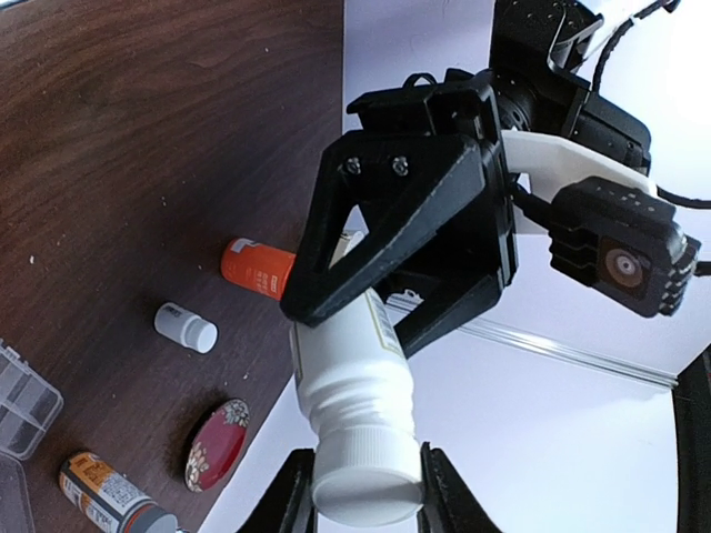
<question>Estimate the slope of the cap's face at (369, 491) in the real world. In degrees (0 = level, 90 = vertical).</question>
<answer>73°.</answer>
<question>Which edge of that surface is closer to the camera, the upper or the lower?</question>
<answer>Upper.</answer>
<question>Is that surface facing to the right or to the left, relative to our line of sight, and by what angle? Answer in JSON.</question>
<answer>{"direction": "left", "degrees": 2}</answer>
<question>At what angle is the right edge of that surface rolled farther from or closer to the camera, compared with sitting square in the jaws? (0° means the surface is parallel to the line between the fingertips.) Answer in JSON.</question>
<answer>{"direction": "closer", "degrees": 2}</answer>
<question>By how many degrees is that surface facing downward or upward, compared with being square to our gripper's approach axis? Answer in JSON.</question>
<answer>{"direction": "up", "degrees": 7}</answer>
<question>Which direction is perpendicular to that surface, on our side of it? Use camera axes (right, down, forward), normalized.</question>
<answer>(-0.05, 0.29, -0.95)</answer>
